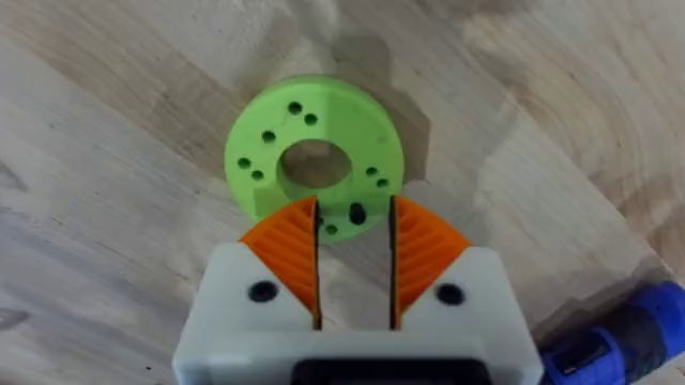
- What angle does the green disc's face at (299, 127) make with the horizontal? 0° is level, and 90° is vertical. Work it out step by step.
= Normal (right, down, forward): [0.01, 0.49, -0.87]
Up: [0.01, 0.50, -0.87]
Result: 1°.
